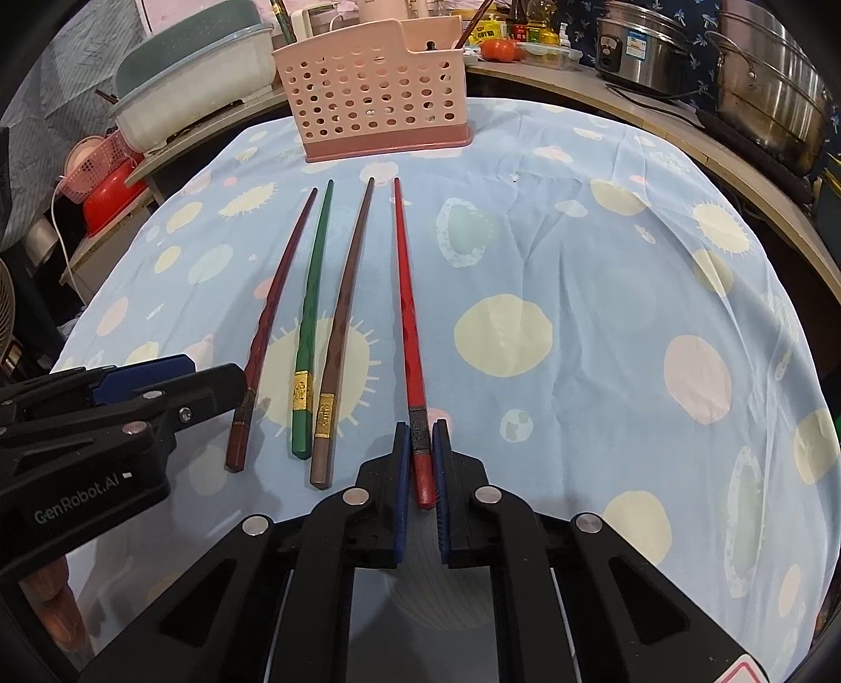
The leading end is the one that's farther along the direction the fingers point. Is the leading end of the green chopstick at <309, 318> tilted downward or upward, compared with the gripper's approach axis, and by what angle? upward by 41 deg
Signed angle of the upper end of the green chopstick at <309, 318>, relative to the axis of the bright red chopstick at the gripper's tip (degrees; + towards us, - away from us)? -1
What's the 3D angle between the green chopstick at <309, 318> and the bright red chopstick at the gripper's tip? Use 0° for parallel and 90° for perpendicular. 2 deg
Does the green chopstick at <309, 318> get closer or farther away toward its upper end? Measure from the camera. farther away
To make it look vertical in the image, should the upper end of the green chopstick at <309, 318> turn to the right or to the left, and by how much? turn it to the left by 6 deg
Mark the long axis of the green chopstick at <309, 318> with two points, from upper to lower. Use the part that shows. <331, 179> and <301, 459>
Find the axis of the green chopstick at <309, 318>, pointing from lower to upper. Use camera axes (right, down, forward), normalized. [-0.13, -0.79, 0.59]
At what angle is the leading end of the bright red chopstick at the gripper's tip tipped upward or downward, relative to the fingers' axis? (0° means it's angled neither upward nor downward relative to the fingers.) upward by 41 deg
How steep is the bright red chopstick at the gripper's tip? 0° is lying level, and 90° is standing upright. 2 deg
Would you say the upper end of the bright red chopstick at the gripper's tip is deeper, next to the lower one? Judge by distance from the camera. yes
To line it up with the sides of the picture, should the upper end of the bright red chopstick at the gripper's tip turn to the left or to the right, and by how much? turn it to the right by 5 deg
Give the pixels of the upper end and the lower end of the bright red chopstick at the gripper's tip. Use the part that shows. <396, 177> and <427, 509>
